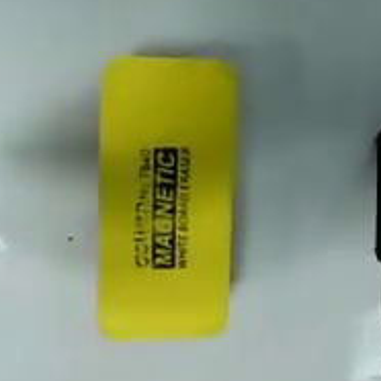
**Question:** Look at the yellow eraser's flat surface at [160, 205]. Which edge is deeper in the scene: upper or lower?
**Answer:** The lower edge

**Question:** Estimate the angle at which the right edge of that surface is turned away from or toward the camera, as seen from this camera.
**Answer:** 7° away from the camera

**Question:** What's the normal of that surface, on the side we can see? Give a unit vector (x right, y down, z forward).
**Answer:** (0.18, 0.17, -0.97)

